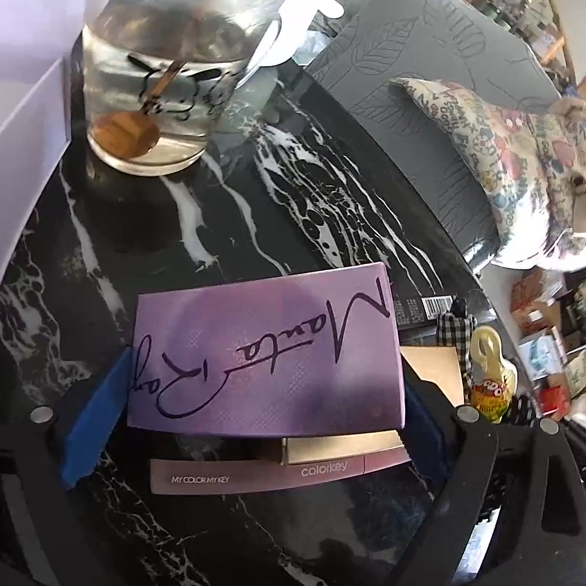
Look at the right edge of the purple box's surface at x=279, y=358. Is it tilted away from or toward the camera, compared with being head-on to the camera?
toward the camera
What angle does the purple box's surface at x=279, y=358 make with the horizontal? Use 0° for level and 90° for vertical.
37°
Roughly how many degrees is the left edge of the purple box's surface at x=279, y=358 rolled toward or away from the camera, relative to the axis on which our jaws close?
17° away from the camera
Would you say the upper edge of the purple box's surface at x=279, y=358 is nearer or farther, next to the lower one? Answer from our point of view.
farther
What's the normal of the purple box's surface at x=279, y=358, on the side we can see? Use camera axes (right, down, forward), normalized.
x=-0.16, y=-0.35, z=-0.92
